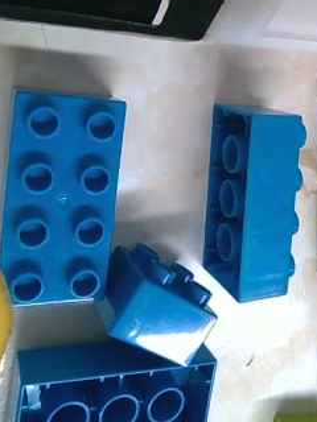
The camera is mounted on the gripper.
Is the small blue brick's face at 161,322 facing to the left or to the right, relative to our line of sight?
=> Right.
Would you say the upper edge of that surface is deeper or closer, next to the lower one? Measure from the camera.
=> Closer.
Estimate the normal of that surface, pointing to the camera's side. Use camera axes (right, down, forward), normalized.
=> (0.28, 0.28, -0.92)
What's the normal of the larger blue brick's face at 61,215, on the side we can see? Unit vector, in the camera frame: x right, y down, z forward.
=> (0.31, 0.26, -0.92)
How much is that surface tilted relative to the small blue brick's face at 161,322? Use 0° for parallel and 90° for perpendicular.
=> 2 degrees.
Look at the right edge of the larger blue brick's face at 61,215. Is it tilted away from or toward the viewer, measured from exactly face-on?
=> Away.
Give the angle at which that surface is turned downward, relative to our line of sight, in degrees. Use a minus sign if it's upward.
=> 16
